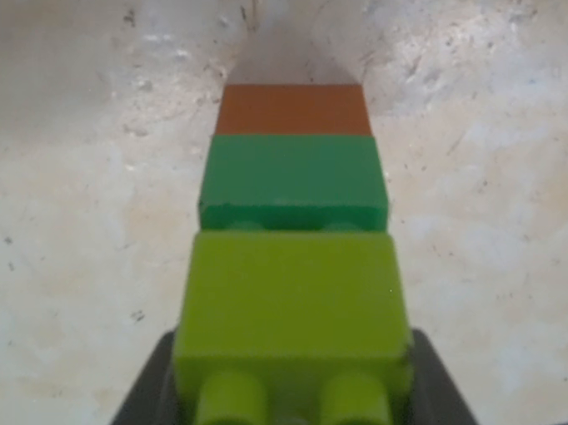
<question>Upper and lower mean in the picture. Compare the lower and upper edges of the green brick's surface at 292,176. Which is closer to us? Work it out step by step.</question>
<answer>Normal (right, down, forward): (-0.01, -0.73, -0.69)
Result: The lower edge</answer>
